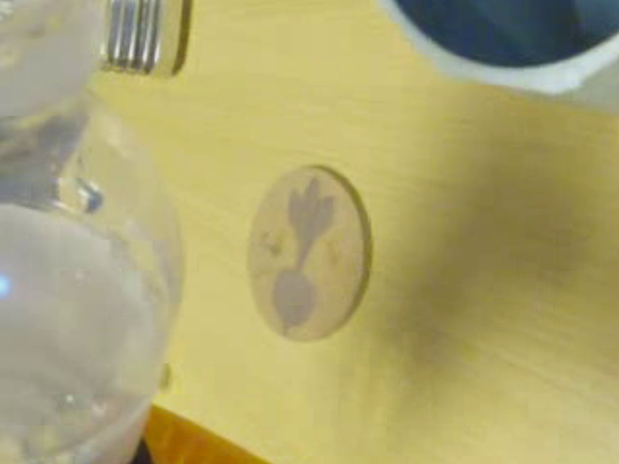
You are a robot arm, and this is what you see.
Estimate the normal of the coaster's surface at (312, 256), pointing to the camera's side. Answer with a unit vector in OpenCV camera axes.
(-0.78, 0.07, -0.63)

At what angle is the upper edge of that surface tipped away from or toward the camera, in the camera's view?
8 degrees toward the camera

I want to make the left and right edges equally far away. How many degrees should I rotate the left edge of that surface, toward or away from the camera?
turn it 51 degrees toward the camera

